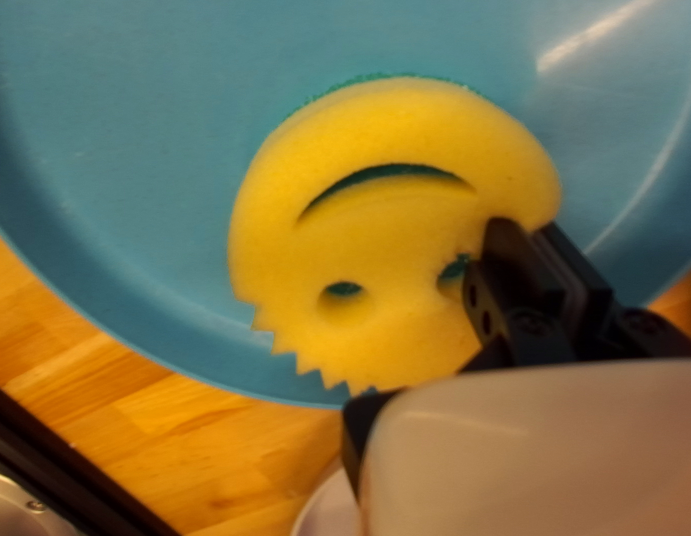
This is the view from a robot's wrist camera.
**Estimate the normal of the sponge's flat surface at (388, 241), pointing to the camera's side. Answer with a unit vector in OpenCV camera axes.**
(0.02, 0.59, -0.81)

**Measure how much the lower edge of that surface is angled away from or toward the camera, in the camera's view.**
Away by 33 deg.

